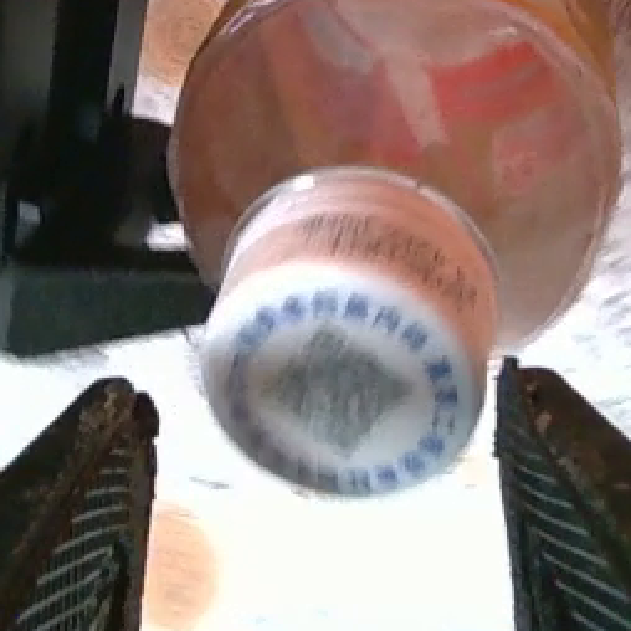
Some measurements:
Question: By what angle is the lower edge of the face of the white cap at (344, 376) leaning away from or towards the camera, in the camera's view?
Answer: 35 degrees away.

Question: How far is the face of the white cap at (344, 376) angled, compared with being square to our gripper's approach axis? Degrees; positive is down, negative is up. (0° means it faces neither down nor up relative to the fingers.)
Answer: -8

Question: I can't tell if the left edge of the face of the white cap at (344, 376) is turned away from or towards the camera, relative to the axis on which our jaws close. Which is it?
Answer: Away.

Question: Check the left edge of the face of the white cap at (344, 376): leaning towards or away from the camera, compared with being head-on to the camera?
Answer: Away.

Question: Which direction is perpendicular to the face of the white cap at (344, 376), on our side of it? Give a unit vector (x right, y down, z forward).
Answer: [-0.17, 0.51, -0.84]

